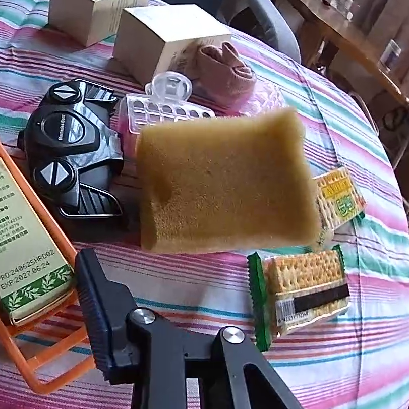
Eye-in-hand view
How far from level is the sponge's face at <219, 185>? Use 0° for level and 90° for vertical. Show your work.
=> Normal (right, down, forward): x=0.10, y=-0.16, z=-0.98
Up: x=0.50, y=-0.48, z=-0.72
Result: 33 degrees
